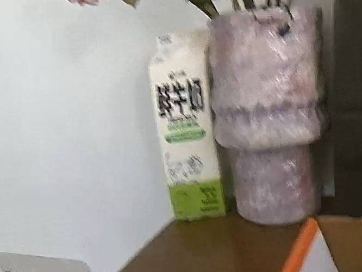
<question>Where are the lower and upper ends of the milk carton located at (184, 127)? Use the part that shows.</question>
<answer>(203, 219) and (172, 33)</answer>
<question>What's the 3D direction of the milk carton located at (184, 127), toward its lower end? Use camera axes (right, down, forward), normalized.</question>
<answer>[0.21, 0.97, 0.15]</answer>
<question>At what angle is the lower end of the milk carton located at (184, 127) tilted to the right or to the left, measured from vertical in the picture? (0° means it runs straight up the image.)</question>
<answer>10 deg to the right</answer>
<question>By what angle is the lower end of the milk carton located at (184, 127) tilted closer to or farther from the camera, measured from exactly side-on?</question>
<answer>8 deg farther from the camera</answer>
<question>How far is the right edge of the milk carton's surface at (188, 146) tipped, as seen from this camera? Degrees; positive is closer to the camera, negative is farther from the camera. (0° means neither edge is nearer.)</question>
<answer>18</answer>
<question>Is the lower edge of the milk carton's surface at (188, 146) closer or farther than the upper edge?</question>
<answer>Farther</answer>
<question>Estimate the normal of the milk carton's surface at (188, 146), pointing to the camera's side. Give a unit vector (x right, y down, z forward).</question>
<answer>[-0.31, 0.22, -0.92]</answer>
